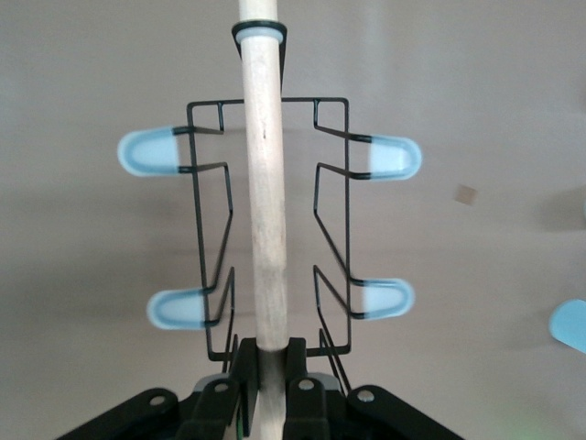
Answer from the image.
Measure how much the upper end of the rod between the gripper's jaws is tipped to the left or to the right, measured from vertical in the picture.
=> 2 deg left
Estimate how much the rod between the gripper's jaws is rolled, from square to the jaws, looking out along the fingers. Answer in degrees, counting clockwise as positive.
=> 0
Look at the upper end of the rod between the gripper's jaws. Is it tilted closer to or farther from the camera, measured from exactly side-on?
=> Closer
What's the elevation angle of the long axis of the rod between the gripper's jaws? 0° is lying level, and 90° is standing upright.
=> 4 deg
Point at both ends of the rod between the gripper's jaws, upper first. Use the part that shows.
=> (260, 35) and (276, 439)
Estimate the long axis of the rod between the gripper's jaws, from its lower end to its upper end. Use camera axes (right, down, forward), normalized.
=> x=-0.03, y=-0.99, z=-0.14
